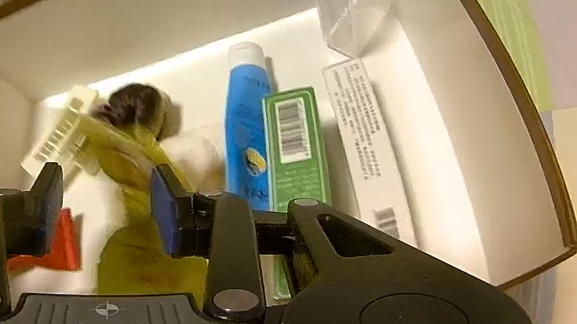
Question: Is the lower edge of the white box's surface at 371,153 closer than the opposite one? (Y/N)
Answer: Y

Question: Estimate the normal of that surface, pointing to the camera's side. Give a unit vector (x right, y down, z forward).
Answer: (-0.16, -0.40, -0.90)

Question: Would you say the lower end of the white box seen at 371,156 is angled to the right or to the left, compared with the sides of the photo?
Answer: Right

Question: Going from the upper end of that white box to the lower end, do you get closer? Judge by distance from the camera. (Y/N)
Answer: Y

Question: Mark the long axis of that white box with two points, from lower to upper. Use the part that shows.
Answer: 395,252 and 340,62

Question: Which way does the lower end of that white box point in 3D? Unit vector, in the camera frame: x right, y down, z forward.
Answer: (0.19, 0.88, -0.43)

